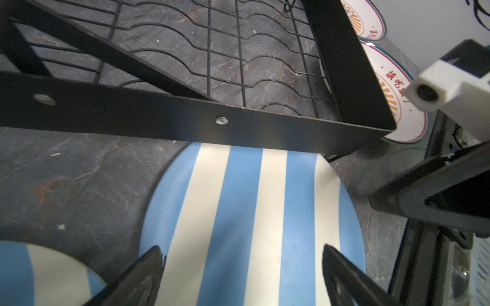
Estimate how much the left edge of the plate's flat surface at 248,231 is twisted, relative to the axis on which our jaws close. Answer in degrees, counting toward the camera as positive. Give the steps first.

Normal (right, down, forward): (0.30, -0.31, -0.90)
Line between the fingertips: (1.00, 0.00, 0.02)
Result: 16

